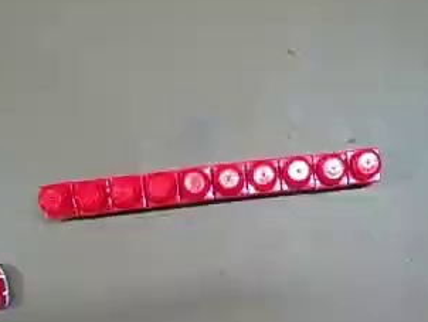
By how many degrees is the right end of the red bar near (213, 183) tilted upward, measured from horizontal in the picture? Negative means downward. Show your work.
Ends: right (382, 165); left (38, 203)
Result: 6
